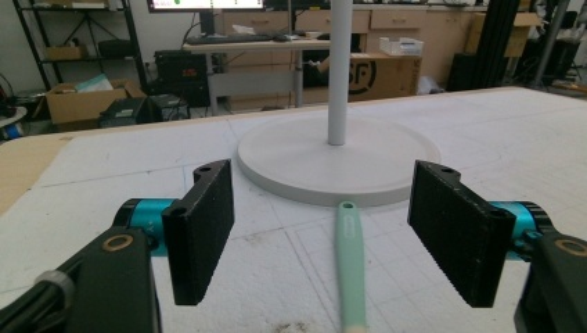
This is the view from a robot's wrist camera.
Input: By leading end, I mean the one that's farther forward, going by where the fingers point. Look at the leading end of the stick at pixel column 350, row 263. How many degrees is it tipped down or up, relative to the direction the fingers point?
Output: 13° up
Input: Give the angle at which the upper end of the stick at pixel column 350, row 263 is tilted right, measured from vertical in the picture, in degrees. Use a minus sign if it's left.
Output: -3
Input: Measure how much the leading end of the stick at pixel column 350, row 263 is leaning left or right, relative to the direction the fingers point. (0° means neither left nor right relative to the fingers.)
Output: 7° right
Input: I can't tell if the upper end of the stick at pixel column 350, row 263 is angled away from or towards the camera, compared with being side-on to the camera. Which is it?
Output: away
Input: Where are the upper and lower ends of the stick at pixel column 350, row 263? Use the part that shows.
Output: column 347, row 201 and column 353, row 332
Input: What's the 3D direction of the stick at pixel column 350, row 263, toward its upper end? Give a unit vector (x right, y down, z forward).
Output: (0.12, -0.50, 0.86)
